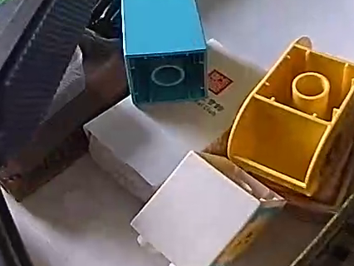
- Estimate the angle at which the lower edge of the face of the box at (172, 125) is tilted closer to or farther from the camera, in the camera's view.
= 32° closer
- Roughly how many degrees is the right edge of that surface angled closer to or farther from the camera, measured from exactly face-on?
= 0°
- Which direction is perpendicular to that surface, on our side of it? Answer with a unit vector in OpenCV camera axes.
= (0.00, -0.51, -0.86)
